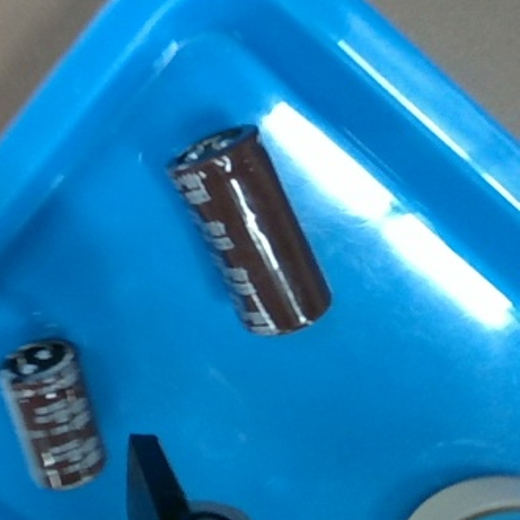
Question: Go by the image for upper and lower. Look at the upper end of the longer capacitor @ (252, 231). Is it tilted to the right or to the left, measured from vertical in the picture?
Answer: to the left

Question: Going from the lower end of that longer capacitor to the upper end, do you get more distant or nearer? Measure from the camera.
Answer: nearer

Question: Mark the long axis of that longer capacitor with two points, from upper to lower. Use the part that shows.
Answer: (208, 137) and (297, 329)

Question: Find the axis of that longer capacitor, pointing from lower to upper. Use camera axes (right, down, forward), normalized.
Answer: [-0.37, -0.85, -0.38]

